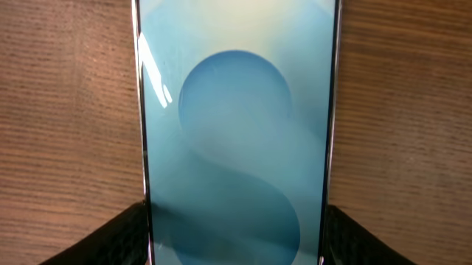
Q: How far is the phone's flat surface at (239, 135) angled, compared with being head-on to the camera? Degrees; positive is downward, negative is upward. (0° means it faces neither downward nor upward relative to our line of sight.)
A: 9
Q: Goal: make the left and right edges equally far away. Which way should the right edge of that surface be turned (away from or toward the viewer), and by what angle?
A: Turn it away from the viewer by 2°
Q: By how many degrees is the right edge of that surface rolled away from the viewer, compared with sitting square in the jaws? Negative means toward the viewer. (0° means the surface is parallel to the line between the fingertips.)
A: -2
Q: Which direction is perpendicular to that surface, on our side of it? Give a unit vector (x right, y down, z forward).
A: x=-0.04, y=0.15, z=-0.99
